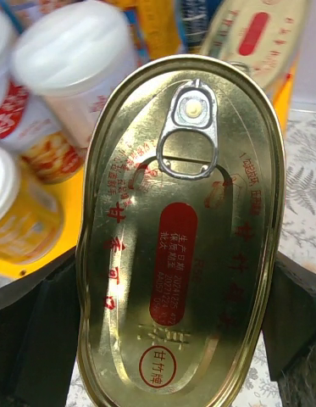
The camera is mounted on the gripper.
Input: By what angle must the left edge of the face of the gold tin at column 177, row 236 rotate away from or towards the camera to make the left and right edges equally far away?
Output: Turn it 4° towards the camera.
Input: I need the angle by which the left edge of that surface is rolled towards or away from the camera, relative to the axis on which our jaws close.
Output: 4° away from the camera.
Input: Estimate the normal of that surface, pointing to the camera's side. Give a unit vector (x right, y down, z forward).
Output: x=-0.13, y=0.01, z=-0.99
